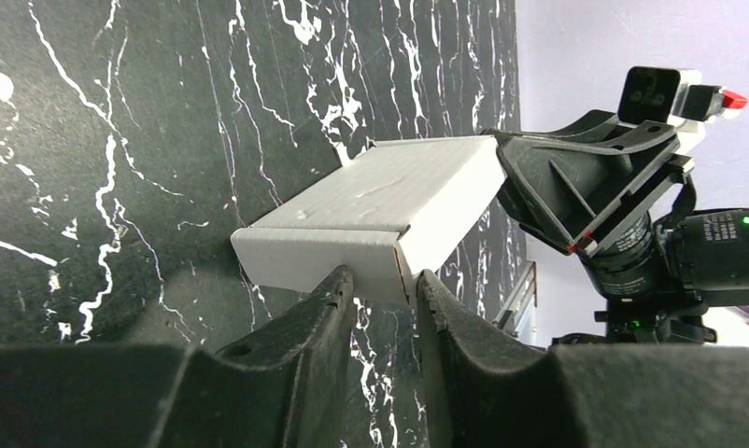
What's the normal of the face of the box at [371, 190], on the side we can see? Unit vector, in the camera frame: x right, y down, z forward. x=-0.22, y=-0.89, z=-0.40
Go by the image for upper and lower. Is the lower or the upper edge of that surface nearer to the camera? lower
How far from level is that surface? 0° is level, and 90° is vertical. 89 degrees
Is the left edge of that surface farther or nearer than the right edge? farther
